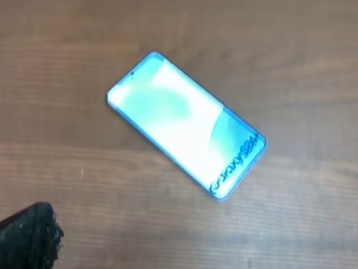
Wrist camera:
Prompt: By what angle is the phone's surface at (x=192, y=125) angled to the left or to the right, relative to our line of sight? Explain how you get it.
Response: Normal (right, down, forward): [-0.08, -0.29, -0.95]
Result: Left by 3 degrees.

